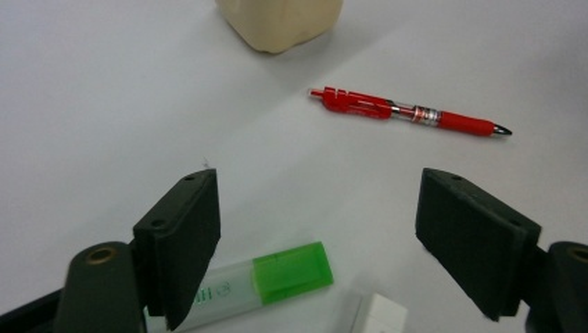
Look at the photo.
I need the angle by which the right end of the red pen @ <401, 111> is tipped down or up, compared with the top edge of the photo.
down by 11°

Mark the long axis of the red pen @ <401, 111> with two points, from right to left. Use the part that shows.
<511, 132> and <309, 94>

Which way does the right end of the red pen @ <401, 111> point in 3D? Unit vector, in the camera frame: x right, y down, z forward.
x=0.98, y=0.18, z=0.01

